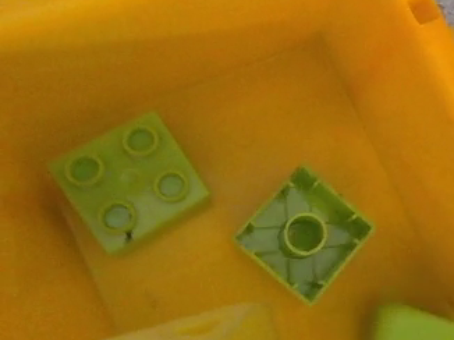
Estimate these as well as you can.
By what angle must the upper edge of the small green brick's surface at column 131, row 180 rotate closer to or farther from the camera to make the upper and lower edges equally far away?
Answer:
Turn it closer to the camera by 6°
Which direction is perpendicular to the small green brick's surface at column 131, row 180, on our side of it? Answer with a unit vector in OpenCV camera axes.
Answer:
[0.04, -0.12, -0.99]
